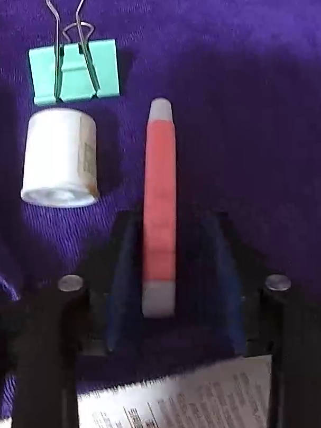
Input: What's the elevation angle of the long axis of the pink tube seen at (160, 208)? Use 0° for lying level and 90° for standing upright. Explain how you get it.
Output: Ends: lower (159, 318); upper (161, 98)
Axis, upper to lower (right, down, forward): [-0.01, 0.97, -0.23]
Up: [0.03, -0.19, -0.98]
Result: 2 deg
